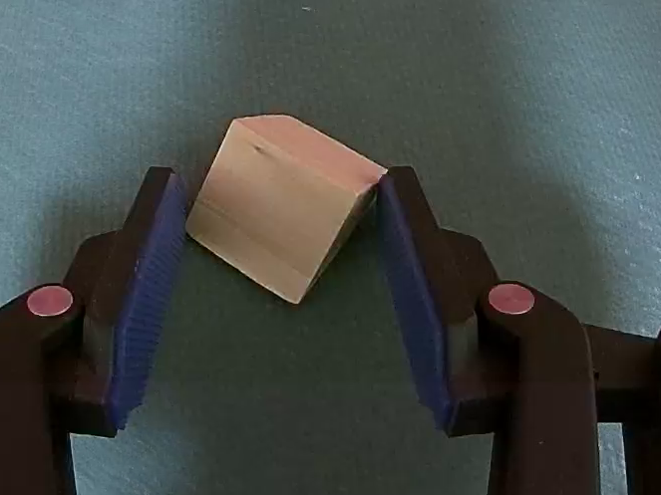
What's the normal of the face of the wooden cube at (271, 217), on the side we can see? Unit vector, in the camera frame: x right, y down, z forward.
x=-0.28, y=0.41, z=-0.87
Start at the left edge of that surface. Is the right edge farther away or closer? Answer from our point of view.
Closer
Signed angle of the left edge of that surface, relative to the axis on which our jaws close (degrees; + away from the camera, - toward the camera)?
21
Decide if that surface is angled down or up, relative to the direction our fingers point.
Up
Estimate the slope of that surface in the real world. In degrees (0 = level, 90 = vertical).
48°
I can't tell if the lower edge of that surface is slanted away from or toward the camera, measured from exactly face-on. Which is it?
Away from the camera
